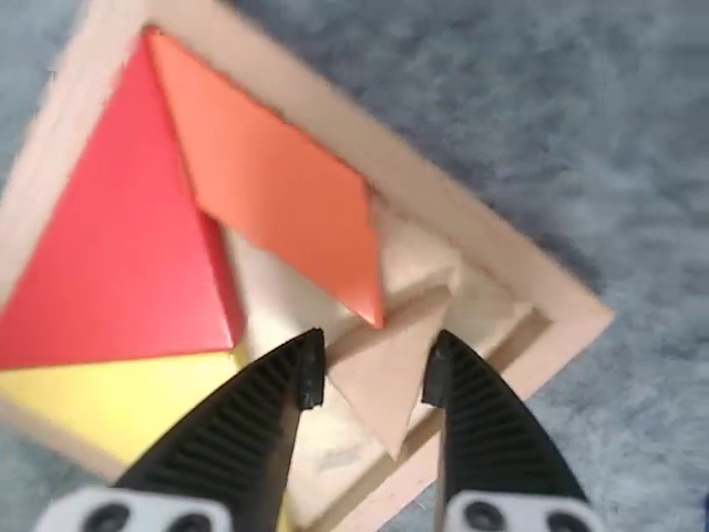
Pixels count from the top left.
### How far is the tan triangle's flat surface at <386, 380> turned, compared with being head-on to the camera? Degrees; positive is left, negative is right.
4

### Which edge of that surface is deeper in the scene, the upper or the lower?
lower

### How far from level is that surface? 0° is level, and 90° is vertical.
4°

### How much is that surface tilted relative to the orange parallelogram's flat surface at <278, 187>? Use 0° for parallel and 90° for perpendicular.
4°

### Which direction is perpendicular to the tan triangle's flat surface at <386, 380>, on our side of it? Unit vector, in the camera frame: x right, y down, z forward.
(-0.12, 0.36, -0.92)

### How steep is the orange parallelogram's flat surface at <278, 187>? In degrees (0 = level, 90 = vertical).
3°

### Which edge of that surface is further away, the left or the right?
left

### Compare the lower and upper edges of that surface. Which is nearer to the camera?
upper

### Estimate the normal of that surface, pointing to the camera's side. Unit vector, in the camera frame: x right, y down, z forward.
(-0.15, 0.42, -0.90)

